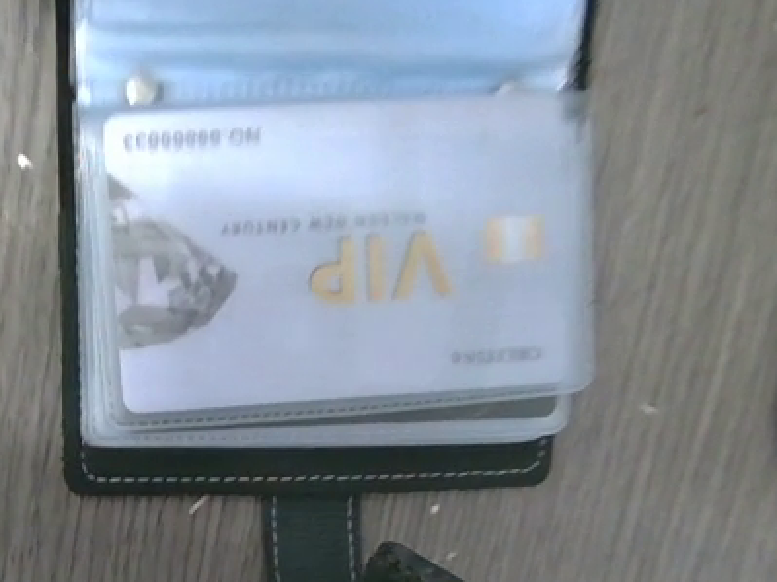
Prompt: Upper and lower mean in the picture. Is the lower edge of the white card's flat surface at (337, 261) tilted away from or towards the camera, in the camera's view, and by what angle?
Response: 6 degrees towards the camera

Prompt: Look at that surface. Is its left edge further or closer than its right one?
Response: closer

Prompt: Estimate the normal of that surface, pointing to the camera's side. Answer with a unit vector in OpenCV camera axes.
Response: x=0.35, y=-0.06, z=-0.94

